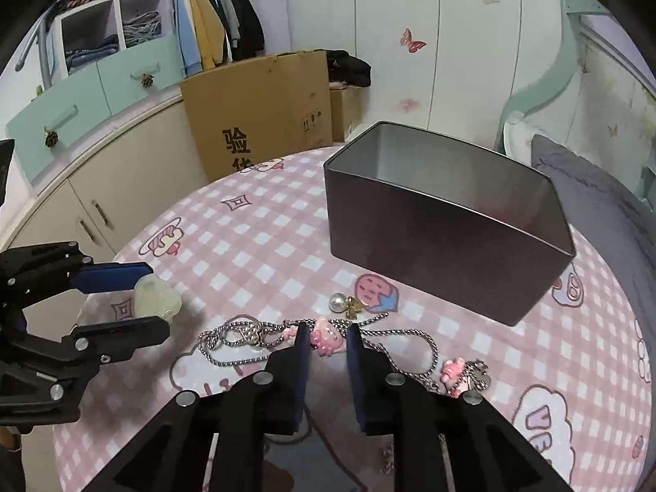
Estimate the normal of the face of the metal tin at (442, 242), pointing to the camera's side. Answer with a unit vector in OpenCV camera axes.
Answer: [-0.49, 0.64, -0.59]
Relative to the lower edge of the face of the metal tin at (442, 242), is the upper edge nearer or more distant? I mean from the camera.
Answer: nearer
